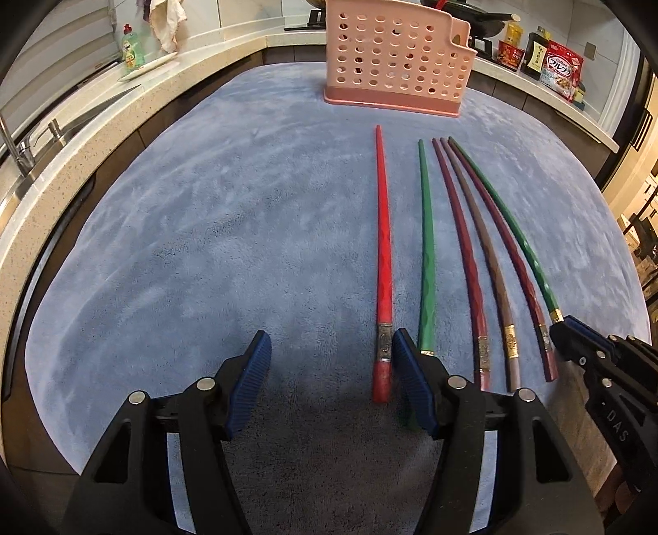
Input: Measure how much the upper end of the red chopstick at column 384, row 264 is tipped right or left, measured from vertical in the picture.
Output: 0 deg
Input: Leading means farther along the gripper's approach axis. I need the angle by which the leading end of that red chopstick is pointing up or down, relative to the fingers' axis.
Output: 43 deg up
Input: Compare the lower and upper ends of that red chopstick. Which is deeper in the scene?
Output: upper
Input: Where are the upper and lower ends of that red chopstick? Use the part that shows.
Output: column 377, row 125 and column 380, row 403
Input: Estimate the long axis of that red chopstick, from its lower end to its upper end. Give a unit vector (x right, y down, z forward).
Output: x=0.11, y=-0.85, z=0.51
